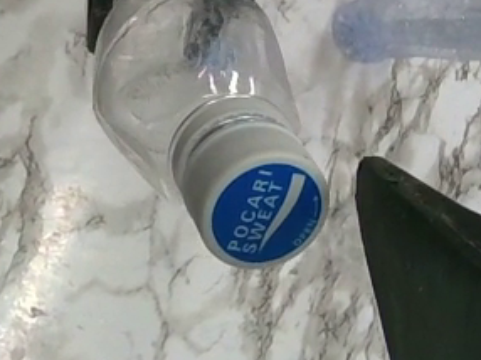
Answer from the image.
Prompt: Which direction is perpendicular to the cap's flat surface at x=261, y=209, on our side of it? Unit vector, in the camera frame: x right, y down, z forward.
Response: [0.26, 0.49, -0.84]

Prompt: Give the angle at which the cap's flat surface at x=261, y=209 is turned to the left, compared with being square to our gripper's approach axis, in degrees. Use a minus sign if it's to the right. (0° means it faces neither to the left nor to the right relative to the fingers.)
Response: -13

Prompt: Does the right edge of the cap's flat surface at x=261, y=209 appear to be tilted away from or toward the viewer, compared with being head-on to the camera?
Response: Away from the viewer.

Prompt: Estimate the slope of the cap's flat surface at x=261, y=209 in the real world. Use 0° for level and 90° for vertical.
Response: 20°.

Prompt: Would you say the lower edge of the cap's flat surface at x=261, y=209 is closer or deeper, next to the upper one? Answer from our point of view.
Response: Deeper.

